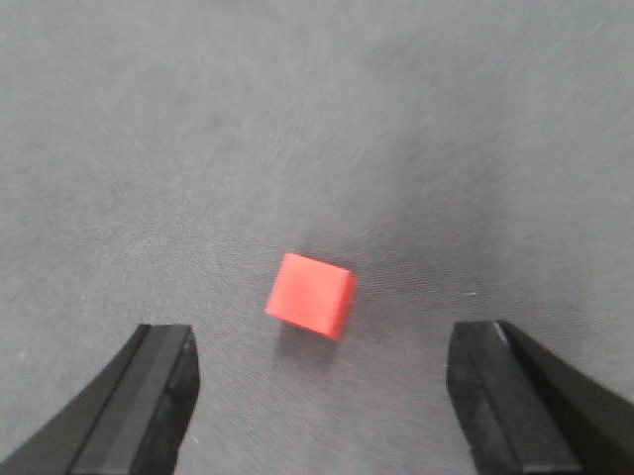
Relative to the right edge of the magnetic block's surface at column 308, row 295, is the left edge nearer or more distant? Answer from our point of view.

More distant

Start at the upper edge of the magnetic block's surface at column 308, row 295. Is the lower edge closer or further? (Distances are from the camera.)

Closer

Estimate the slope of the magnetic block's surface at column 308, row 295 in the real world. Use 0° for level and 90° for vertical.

5°

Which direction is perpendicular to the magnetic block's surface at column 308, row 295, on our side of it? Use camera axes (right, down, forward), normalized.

(-0.19, -0.32, -0.93)

